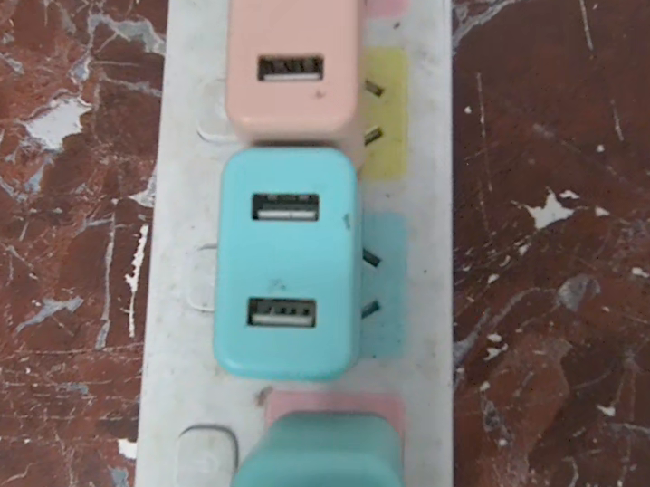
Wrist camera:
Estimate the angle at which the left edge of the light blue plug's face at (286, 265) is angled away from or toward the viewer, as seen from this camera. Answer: Away by 7°
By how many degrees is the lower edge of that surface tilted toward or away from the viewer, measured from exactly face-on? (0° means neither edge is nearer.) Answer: Toward by 5°
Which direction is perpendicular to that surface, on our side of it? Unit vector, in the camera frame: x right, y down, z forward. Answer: x=-0.07, y=-0.12, z=-0.99
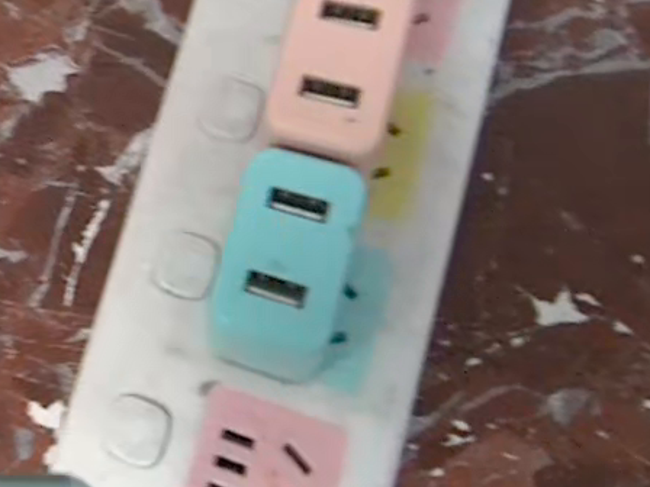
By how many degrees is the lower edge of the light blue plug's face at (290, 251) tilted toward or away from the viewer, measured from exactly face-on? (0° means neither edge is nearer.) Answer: Toward by 13°
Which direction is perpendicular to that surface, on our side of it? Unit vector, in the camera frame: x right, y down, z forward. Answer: x=0.06, y=-0.24, z=-0.97
